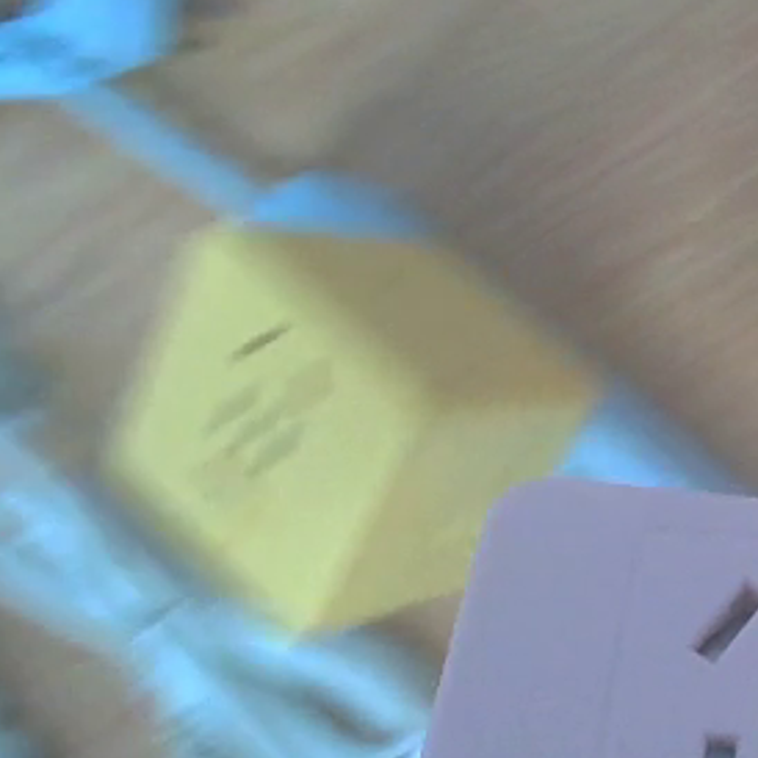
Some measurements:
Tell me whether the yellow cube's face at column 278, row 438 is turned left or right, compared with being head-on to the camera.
Left.
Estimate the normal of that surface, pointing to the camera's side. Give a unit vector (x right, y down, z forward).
[-0.67, 0.04, -0.74]
